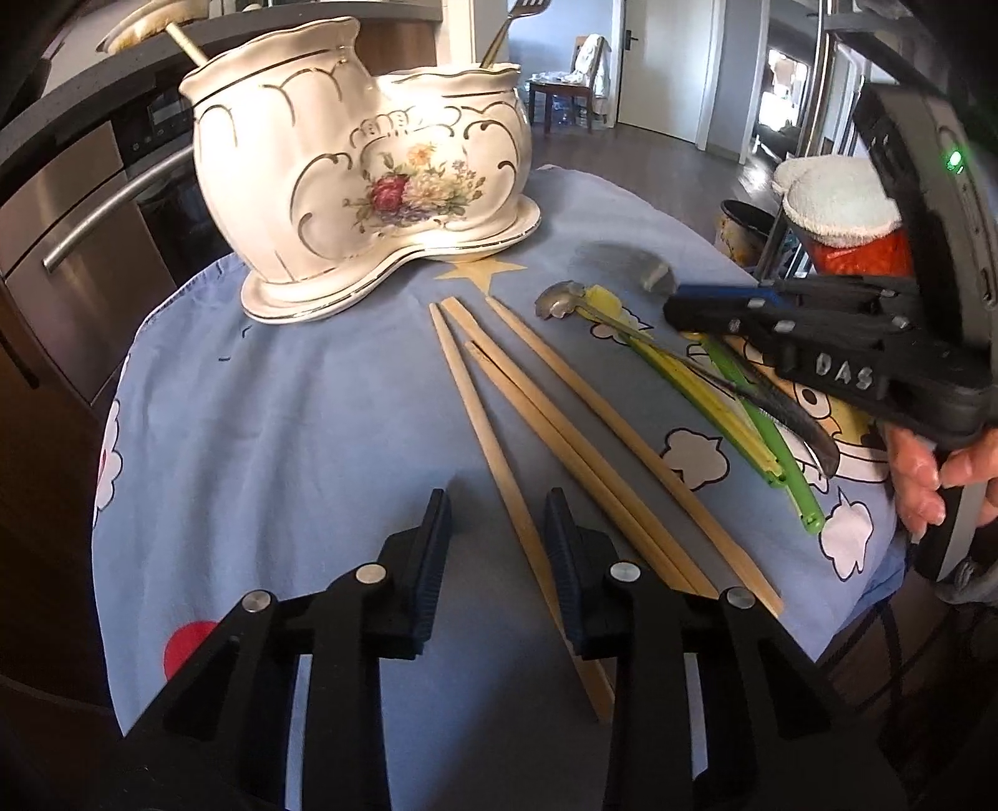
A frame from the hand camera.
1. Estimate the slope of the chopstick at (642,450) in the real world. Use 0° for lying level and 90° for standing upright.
1°
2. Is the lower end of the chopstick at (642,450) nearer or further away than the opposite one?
Nearer
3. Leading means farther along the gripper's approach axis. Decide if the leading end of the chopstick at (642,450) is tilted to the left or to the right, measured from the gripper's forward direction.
Left
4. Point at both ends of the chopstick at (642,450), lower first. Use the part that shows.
(781,613) and (486,296)
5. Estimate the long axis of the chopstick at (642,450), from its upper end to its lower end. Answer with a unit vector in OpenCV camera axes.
x=0.55, y=0.66, z=-0.51
